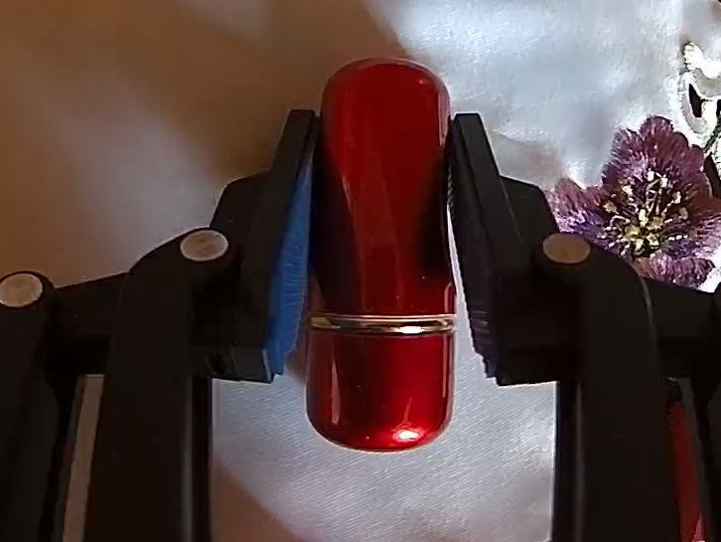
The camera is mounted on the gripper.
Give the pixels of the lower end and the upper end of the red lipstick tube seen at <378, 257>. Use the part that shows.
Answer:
<377, 450> and <380, 60>
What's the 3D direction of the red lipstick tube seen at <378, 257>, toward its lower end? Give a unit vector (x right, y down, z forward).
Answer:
(-0.01, 1.00, 0.01)
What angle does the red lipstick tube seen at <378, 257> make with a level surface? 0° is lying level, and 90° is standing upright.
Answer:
1 deg
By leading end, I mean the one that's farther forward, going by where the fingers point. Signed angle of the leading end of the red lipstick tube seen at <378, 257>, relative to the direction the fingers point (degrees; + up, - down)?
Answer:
47
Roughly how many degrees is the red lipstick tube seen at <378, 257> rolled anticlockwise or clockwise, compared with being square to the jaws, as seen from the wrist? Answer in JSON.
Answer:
{"direction": "none", "degrees": 0}
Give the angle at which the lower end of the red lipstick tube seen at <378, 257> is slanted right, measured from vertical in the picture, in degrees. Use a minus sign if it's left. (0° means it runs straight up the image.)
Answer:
0
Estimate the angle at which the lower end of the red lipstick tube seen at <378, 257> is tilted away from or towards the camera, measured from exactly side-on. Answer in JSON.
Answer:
{"direction": "towards", "degrees": 1}
